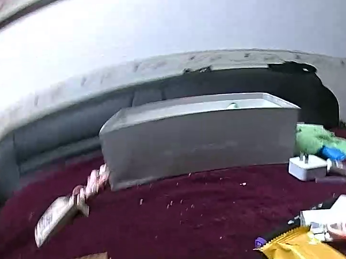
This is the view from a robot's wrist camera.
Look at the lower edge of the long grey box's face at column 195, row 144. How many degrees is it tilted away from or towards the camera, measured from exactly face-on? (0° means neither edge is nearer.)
Away by 19 deg

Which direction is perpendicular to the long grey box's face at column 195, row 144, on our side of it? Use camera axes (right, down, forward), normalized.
x=0.02, y=0.28, z=-0.96

